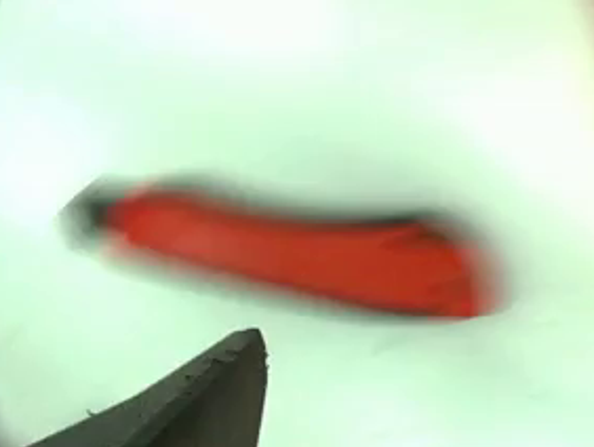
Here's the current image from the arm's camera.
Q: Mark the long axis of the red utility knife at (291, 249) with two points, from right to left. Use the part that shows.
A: (495, 286) and (68, 207)
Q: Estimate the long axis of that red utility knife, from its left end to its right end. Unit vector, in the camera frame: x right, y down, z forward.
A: [0.95, 0.18, -0.25]
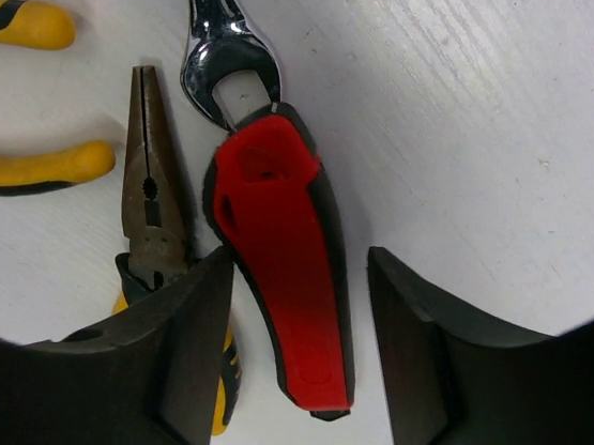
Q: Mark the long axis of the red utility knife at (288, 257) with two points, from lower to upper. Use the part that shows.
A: (335, 418) and (246, 110)
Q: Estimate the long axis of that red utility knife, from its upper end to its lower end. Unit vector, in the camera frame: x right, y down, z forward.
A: [0.20, 0.78, 0.59]
